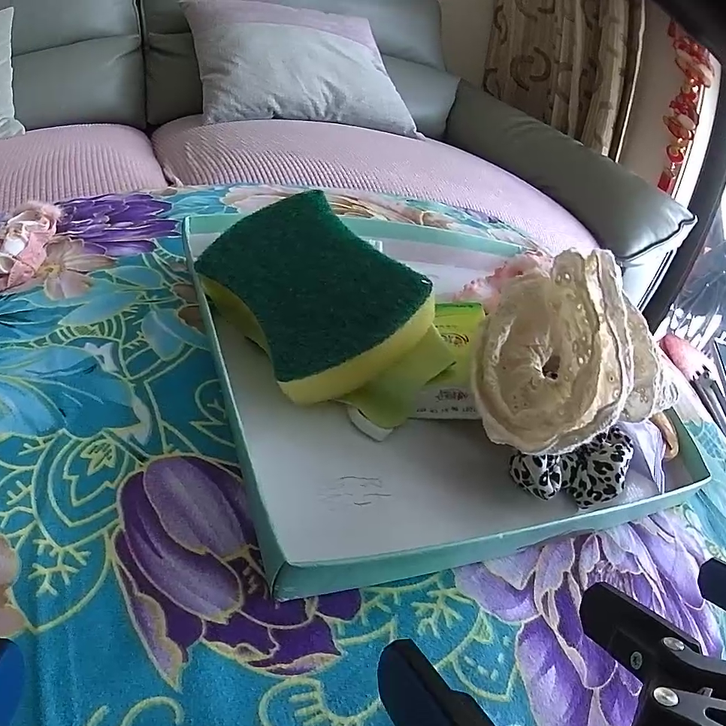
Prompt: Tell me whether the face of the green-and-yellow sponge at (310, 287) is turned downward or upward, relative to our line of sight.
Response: up

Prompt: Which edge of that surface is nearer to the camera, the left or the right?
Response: right

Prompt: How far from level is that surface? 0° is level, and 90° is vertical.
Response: 31 deg

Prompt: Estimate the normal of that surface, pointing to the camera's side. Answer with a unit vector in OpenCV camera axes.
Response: (-0.09, -0.47, -0.88)

